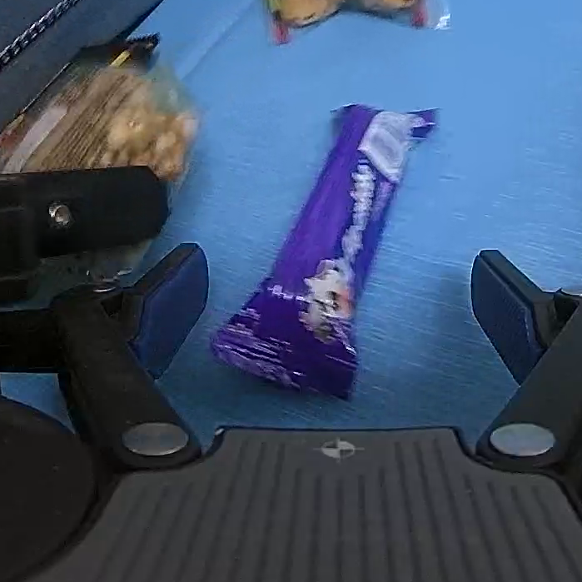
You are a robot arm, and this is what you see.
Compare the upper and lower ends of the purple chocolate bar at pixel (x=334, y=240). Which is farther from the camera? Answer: Upper
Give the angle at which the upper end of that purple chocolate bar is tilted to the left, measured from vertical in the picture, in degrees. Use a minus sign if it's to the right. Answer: -20
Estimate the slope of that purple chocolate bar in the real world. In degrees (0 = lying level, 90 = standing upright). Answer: 2°
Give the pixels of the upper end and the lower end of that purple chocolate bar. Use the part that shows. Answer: (x=386, y=92) and (x=281, y=386)
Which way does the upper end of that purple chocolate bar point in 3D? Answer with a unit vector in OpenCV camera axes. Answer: (0.32, -0.81, 0.48)
